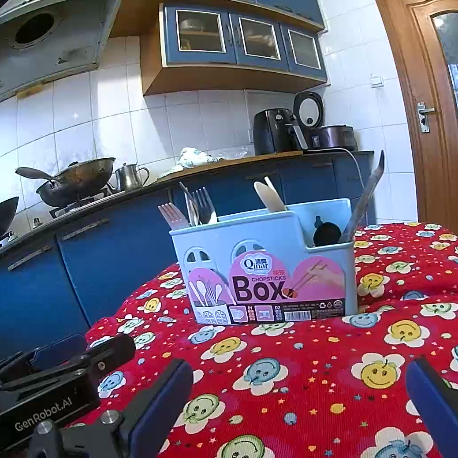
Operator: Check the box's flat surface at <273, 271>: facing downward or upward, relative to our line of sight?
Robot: Down
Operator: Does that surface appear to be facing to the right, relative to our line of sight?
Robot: Nope
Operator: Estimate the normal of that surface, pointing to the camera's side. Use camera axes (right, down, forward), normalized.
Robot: x=-0.35, y=0.20, z=-0.92
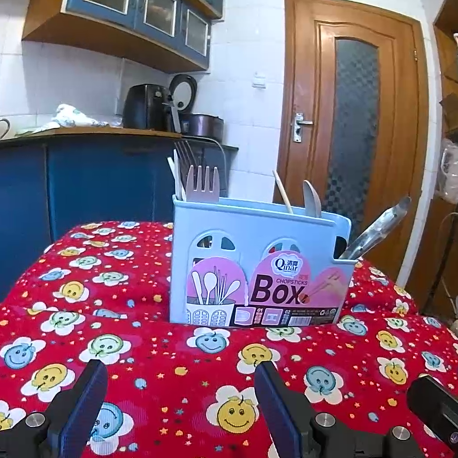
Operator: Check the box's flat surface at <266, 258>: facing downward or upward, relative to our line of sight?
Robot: Down
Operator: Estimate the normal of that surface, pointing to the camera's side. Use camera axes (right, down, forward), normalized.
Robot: x=0.19, y=0.23, z=-0.96
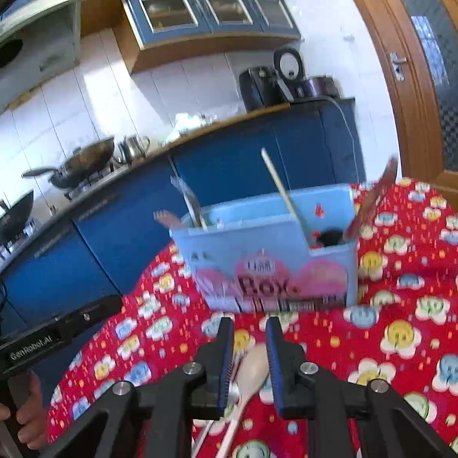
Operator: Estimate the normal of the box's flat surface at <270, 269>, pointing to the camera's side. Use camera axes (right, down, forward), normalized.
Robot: x=-0.33, y=0.47, z=-0.82
